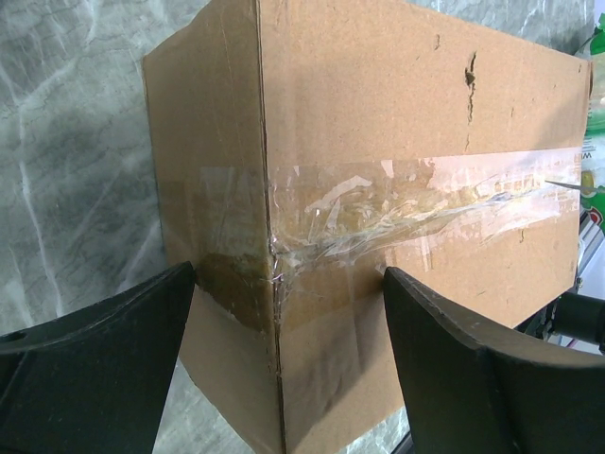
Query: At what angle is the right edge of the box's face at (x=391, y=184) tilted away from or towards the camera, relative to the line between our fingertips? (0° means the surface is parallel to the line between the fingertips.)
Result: Away from the camera by 38 deg.
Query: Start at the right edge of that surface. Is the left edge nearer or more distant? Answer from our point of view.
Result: Nearer.
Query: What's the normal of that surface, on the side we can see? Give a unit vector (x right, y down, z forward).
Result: (0.61, 0.12, -0.79)
